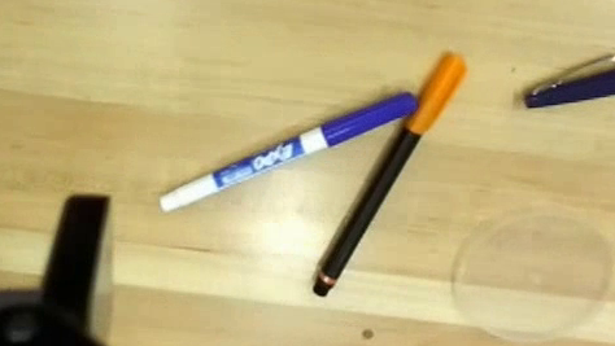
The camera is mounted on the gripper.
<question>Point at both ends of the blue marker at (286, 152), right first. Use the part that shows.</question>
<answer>(415, 98) and (160, 204)</answer>
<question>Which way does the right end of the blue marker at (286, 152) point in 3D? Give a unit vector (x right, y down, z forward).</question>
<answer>x=0.91, y=-0.38, z=-0.16</answer>
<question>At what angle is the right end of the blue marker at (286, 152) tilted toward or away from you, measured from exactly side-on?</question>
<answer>toward by 10°</answer>
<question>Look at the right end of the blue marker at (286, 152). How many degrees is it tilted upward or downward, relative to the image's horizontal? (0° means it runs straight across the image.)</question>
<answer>up by 23°</answer>
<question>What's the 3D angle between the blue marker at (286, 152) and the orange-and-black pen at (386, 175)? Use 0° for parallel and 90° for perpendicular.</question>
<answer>38°</answer>
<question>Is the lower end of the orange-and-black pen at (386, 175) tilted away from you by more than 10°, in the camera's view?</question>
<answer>yes</answer>
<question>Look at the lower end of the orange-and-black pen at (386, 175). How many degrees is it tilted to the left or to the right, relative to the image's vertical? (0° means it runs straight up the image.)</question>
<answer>left by 32°</answer>
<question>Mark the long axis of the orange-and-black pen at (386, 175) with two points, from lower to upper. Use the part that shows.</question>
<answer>(313, 292) and (459, 56)</answer>
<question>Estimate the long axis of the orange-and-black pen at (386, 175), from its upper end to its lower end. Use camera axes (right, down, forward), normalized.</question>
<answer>x=-0.47, y=0.81, z=0.35</answer>
